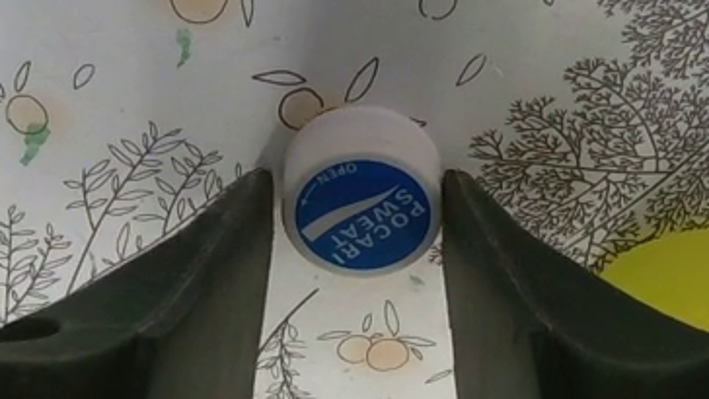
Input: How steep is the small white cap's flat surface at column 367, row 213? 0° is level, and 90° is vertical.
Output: 1°
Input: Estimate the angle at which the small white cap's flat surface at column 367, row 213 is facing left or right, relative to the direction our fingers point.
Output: right by 1°
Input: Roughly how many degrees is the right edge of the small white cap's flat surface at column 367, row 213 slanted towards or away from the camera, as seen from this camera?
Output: away by 1°
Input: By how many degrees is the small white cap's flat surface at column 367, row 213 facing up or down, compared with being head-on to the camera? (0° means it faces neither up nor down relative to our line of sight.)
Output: down by 38°
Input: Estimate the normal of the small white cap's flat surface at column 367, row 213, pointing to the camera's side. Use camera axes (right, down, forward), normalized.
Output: [0.01, 0.60, -0.80]
